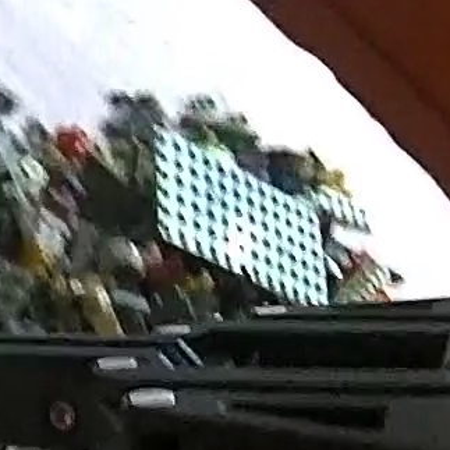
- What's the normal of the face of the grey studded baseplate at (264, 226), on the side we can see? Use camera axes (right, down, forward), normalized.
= [0.69, -0.43, -0.58]
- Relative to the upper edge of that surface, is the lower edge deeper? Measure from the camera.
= Nope
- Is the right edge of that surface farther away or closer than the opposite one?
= Farther away
